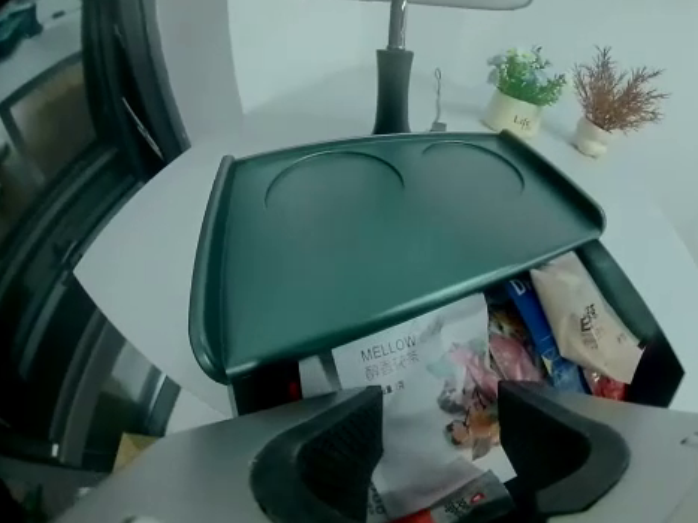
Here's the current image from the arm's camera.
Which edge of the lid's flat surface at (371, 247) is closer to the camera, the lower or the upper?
lower
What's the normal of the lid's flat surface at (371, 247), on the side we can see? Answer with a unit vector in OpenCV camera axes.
(-0.12, -0.57, -0.81)
